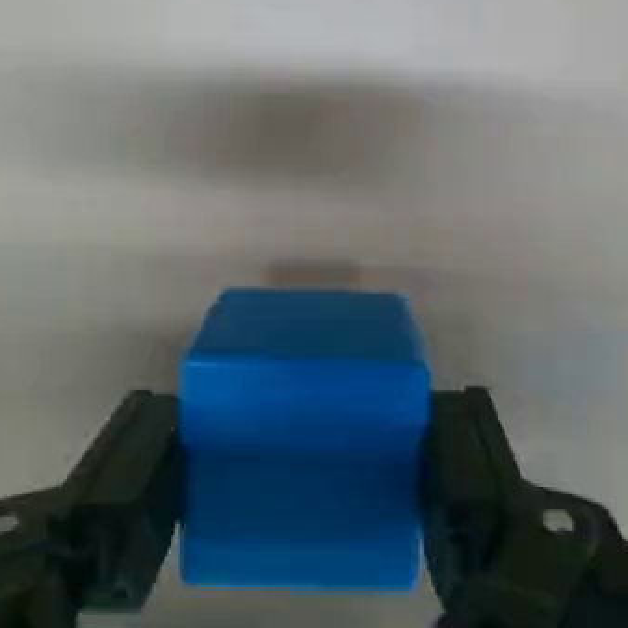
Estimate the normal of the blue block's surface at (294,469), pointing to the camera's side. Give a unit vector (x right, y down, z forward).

x=-0.05, y=0.25, z=-0.97

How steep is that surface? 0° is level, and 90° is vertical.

5 degrees

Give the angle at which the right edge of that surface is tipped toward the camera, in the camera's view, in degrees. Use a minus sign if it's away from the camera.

5

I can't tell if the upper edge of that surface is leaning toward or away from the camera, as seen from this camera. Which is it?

Toward

